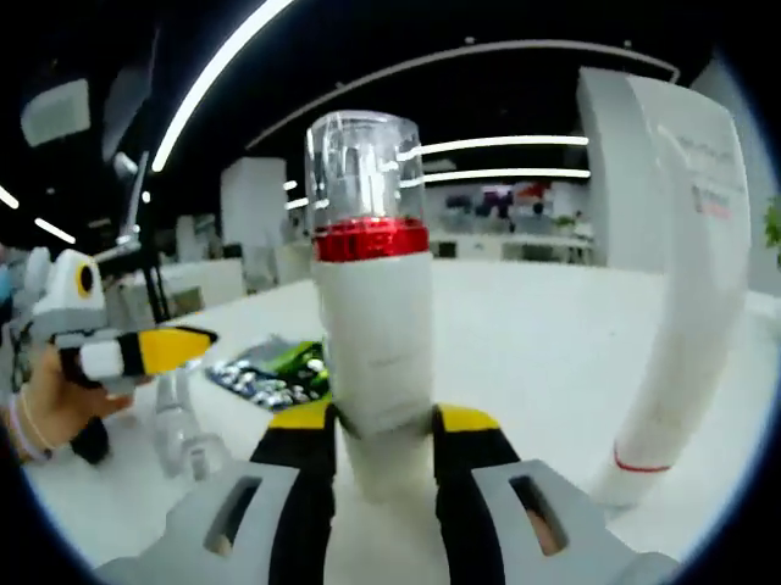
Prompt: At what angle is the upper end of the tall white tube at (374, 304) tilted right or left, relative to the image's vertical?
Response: Left by 6°

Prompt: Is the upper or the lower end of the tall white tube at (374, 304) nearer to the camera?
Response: Upper

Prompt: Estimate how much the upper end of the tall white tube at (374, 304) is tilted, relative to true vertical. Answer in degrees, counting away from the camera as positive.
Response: 3

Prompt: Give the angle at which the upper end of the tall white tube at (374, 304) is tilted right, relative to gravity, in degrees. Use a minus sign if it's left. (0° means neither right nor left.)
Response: -1

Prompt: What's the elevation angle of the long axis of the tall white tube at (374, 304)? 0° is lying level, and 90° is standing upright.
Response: 87°

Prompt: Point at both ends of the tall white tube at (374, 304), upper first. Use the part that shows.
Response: (356, 110) and (397, 497)

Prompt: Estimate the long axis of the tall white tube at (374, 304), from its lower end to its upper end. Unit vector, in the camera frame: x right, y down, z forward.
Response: x=-0.09, y=-0.98, z=-0.19

